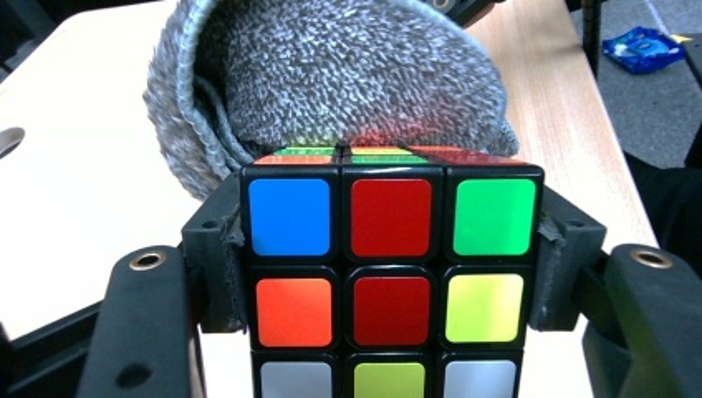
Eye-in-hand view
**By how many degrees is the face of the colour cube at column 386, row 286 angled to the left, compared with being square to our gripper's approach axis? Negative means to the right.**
-1

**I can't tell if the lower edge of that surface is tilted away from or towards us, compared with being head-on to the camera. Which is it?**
Away.

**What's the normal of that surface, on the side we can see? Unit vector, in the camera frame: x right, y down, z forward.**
[0.02, 0.23, -0.97]

